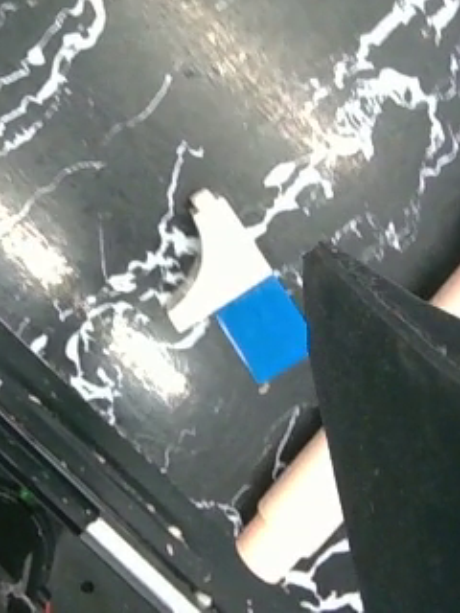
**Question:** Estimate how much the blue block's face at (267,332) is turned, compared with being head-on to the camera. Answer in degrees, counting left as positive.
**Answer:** -8

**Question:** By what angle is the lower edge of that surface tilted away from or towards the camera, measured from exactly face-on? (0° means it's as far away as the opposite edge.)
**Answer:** 15 degrees away.

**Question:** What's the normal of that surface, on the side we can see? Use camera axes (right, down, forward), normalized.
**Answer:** [0.09, 0.23, -0.97]

